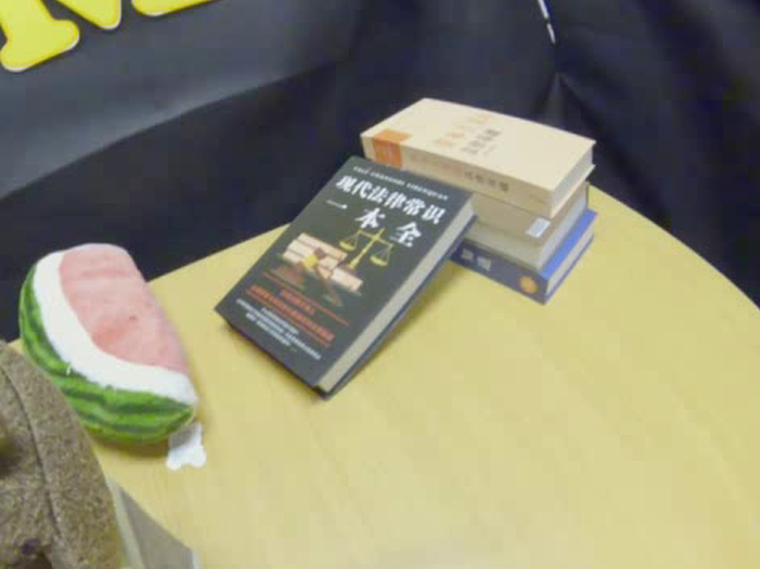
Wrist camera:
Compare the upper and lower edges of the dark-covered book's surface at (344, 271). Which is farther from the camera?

The upper edge

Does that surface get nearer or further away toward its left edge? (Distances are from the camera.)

Further away

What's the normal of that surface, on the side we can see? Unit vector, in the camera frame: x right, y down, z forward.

(-0.26, -0.53, -0.81)

